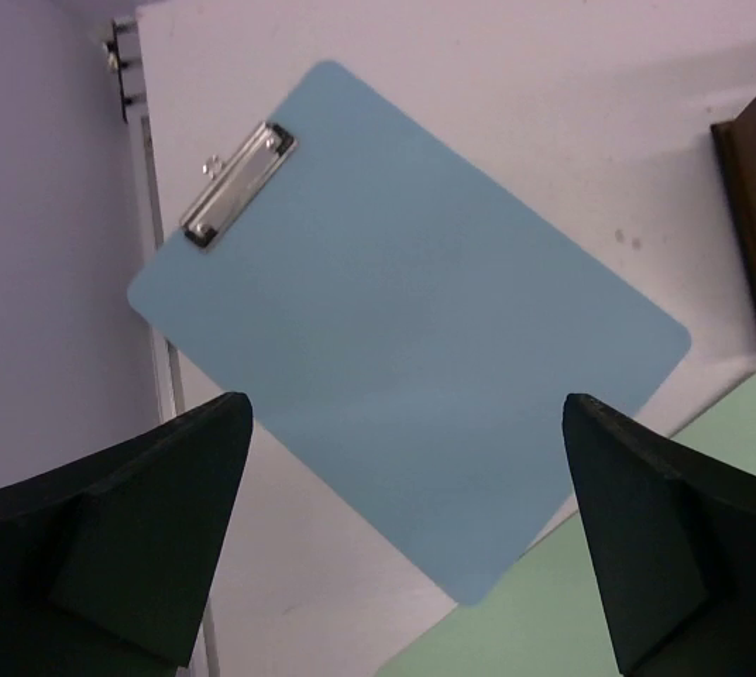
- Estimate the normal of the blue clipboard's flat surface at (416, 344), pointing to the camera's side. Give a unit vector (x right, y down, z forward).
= x=-0.19, y=-0.10, z=-0.98
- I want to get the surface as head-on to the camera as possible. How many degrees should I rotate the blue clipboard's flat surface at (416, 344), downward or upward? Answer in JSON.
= {"turn": "down", "degrees": 5}
